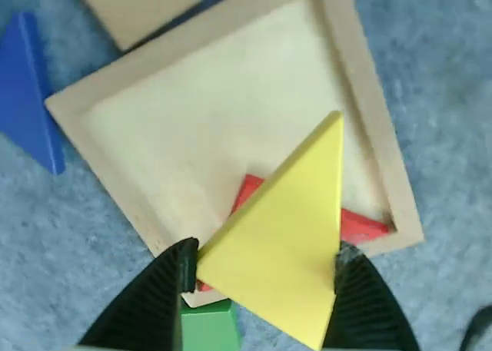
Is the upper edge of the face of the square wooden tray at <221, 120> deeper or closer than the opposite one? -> Closer.
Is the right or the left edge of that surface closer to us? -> The right edge.
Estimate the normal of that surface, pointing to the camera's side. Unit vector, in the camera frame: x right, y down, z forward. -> x=-0.09, y=0.43, z=-0.90
